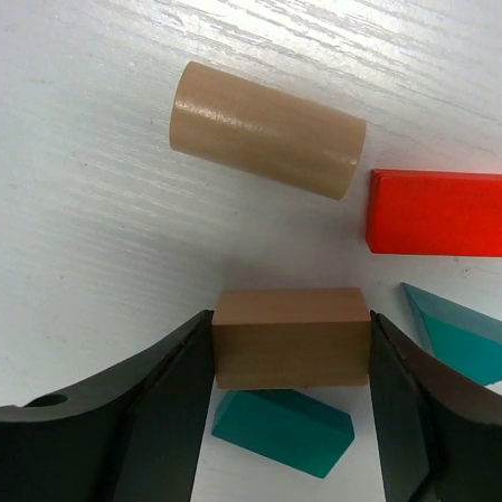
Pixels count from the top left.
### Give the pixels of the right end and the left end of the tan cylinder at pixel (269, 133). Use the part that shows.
(358, 162) and (173, 103)

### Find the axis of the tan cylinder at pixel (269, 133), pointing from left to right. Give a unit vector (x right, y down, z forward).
[0.96, 0.27, 0.01]

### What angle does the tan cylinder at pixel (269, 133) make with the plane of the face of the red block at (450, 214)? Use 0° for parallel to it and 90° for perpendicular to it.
1 degree

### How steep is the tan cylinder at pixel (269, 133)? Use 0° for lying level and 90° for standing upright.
0 degrees

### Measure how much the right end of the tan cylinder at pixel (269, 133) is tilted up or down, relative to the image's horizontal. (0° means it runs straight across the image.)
18 degrees down

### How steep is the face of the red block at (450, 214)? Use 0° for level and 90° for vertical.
2 degrees

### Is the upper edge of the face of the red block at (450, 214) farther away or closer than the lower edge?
closer

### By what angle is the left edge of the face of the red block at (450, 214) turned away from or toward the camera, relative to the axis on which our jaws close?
3 degrees toward

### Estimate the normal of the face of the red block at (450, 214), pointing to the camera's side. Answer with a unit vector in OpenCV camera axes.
[-0.09, 0.31, -0.95]

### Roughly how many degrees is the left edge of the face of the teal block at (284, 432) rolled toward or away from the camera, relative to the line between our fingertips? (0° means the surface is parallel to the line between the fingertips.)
3 degrees toward

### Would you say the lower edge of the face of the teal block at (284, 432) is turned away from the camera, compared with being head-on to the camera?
yes

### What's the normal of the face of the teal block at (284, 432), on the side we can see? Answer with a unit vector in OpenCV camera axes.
[-0.08, 0.32, -0.95]

